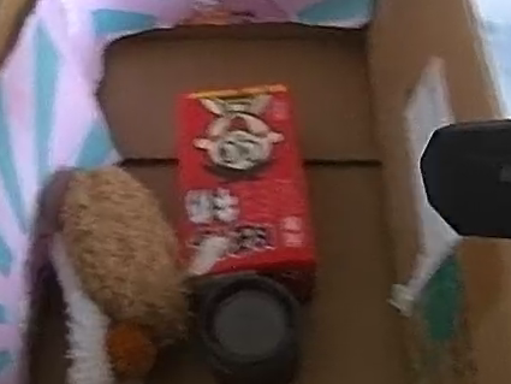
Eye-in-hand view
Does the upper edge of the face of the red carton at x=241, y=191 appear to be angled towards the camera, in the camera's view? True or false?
false

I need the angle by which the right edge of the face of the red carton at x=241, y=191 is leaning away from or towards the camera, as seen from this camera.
6° towards

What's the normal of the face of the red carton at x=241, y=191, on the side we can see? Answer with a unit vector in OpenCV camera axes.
[-0.07, -0.54, -0.84]

